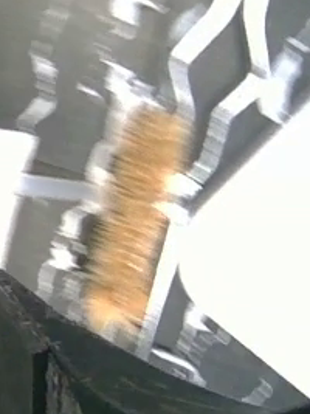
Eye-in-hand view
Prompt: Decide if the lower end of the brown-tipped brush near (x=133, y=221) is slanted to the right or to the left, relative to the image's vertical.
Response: To the left.

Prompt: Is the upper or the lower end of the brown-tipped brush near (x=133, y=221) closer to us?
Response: The upper end.

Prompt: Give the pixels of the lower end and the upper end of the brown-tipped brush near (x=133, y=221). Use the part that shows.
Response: (x=106, y=333) and (x=160, y=107)

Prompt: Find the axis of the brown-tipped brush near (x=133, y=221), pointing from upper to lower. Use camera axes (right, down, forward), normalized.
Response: (-0.22, 0.96, 0.15)

